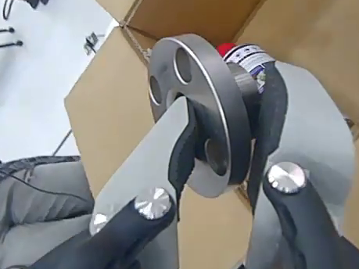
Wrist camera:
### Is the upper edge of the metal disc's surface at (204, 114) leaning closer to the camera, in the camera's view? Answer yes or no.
Yes.

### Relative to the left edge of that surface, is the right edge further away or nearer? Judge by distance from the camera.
Nearer.

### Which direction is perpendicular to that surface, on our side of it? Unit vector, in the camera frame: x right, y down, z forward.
x=-0.86, y=0.25, z=-0.44

